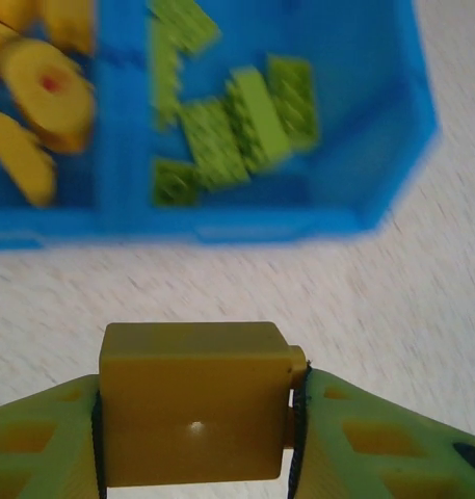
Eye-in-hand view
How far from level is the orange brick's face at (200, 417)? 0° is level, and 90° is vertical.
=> 25°.
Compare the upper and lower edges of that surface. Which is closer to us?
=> Upper.
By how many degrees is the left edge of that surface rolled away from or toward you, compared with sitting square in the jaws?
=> 8° toward.
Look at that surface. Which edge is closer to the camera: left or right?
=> Left.
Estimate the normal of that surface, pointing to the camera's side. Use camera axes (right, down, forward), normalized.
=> x=0.22, y=0.23, z=-0.95
